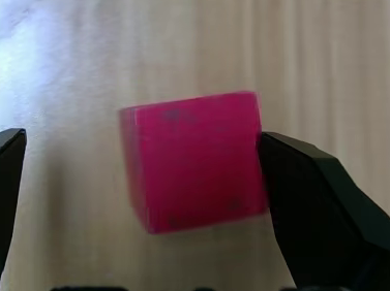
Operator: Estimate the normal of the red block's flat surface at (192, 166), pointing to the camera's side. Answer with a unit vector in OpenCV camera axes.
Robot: x=0.34, y=-0.02, z=-0.94
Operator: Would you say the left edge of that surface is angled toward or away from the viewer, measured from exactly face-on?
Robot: Toward the viewer.
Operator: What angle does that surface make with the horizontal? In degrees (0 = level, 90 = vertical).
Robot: 4 degrees.
